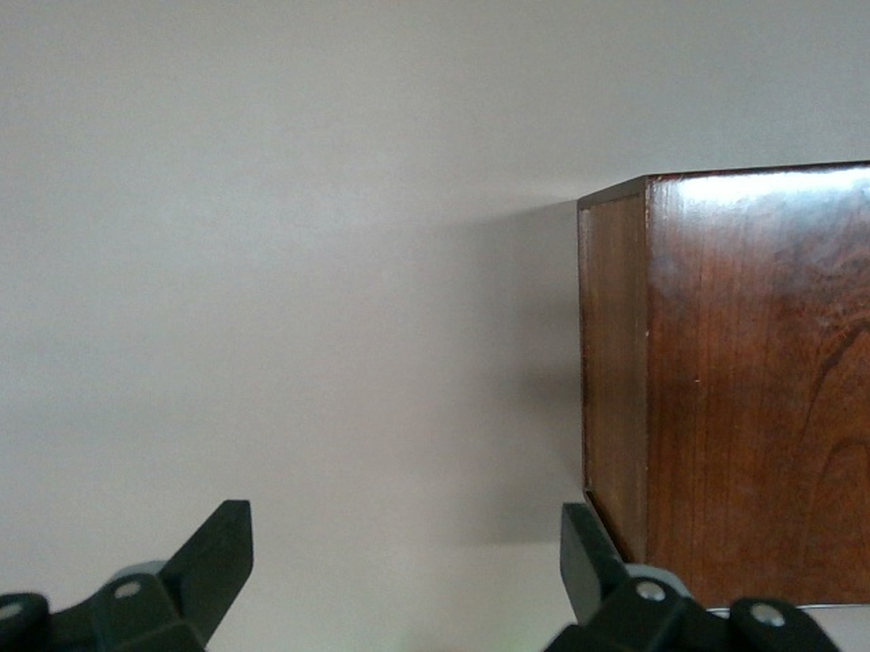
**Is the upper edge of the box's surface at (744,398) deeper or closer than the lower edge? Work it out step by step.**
Normal (right, down, forward): x=-0.03, y=0.14, z=-0.99
Result: closer

